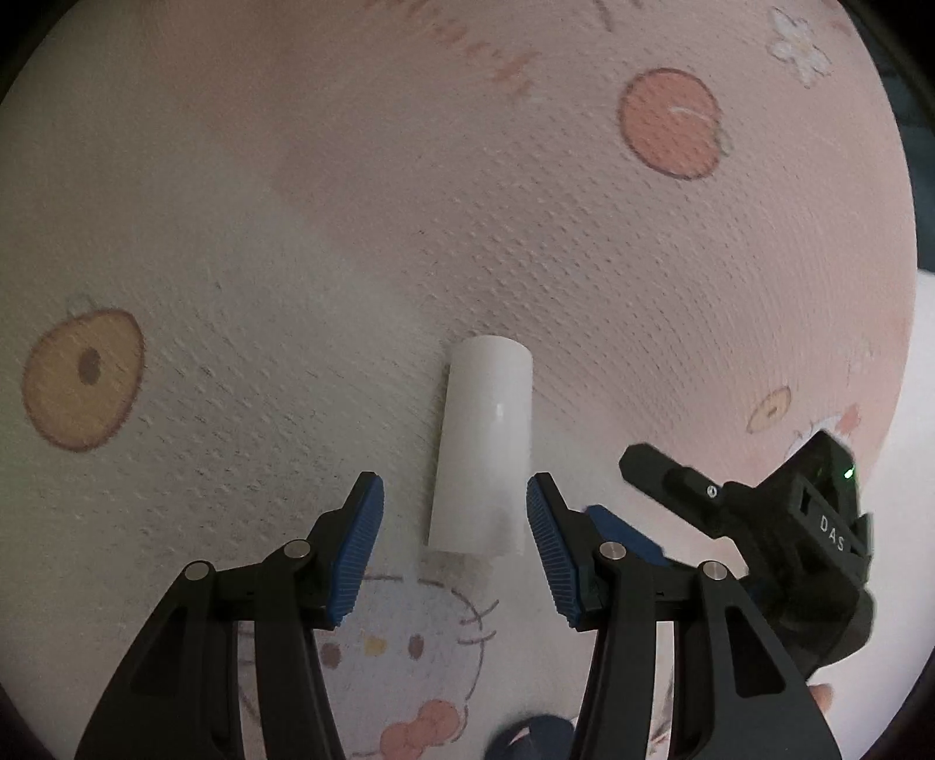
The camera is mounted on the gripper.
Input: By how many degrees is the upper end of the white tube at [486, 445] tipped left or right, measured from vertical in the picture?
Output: 4 degrees right
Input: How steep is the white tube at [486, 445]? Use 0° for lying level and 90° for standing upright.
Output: 1 degree
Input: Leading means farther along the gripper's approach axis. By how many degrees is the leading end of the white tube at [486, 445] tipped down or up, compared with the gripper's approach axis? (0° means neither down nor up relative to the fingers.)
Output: 50 degrees up
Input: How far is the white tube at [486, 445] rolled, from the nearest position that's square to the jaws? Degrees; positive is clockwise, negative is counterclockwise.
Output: 7
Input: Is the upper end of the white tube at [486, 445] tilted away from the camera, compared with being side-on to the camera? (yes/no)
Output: Yes
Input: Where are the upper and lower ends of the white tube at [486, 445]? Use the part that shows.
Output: [493, 335] and [477, 555]
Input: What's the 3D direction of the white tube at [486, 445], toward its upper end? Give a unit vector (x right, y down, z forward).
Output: (0.08, -0.89, 0.45)
